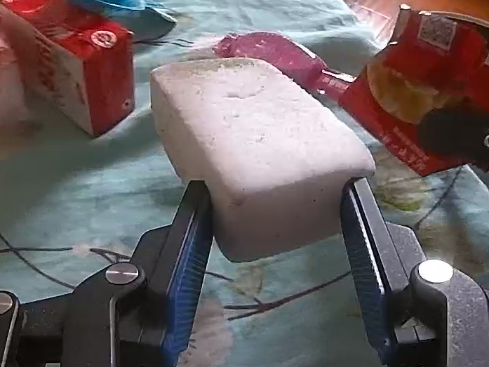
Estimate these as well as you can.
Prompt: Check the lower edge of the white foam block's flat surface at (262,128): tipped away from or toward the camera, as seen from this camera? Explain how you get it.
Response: Normal (right, down, forward): x=0.00, y=-0.74, z=-0.67
Result: toward the camera

